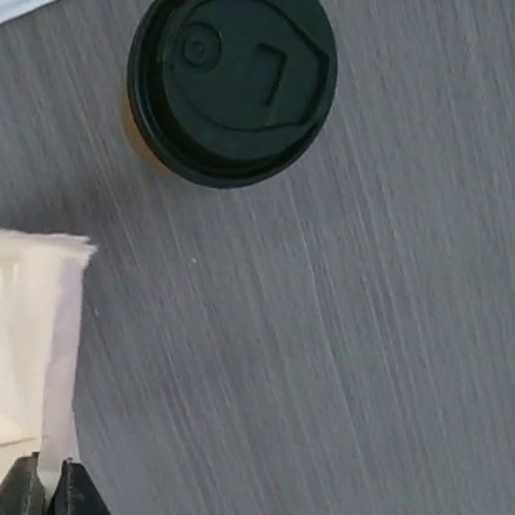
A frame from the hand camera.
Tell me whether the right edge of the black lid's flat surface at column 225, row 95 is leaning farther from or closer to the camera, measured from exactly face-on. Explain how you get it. Normal (right, down, forward): [0.37, 0.03, -0.93]
Result: farther from the camera
